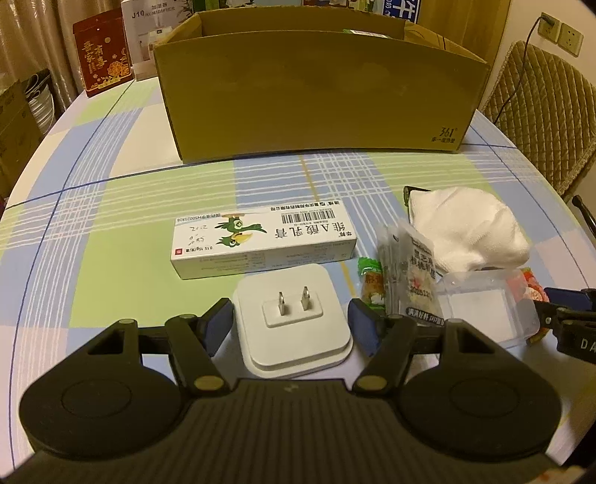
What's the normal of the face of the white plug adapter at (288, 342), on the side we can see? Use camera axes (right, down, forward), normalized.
(0.05, -0.58, -0.81)
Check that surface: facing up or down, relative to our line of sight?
up
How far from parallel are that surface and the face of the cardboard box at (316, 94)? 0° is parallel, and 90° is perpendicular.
89°
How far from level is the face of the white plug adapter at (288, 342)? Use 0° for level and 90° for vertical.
0°
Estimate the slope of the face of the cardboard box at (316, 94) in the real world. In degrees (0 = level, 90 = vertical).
88°
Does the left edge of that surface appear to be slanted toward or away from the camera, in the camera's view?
toward
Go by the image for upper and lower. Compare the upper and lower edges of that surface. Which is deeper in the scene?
lower
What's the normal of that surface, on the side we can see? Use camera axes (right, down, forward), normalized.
(0.15, 0.82, -0.55)
